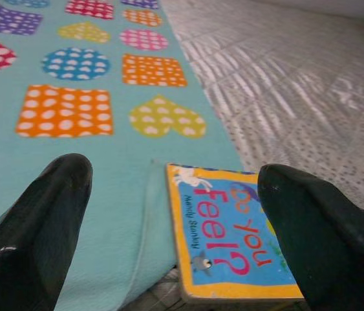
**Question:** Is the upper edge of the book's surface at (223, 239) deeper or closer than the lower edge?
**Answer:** Deeper.

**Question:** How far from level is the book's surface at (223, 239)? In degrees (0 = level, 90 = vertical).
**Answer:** 3°.

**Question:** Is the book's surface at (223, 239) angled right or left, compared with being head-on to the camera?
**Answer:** Right.

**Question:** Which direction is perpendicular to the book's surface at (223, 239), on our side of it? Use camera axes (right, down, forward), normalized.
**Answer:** [0.28, -0.73, -0.63]

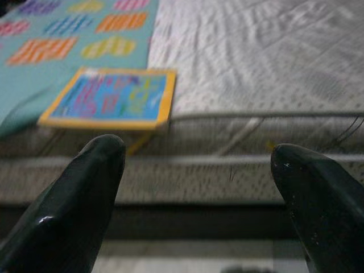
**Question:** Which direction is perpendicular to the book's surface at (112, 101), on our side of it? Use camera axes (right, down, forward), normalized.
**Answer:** [-0.01, -0.73, -0.69]

